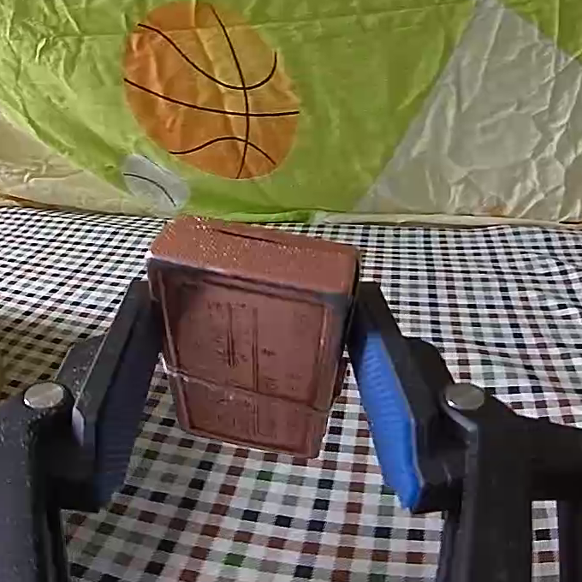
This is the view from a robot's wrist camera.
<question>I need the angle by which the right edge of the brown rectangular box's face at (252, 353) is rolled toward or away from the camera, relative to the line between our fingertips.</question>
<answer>13 degrees toward</answer>
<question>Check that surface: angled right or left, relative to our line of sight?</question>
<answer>Left</answer>
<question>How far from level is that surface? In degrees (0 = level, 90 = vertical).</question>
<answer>82 degrees</answer>
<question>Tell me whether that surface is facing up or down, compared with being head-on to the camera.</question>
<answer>Down</answer>
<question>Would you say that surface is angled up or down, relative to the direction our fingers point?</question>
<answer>Down</answer>
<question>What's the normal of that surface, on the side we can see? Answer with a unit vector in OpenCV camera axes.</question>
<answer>[-0.15, 0.61, -0.78]</answer>
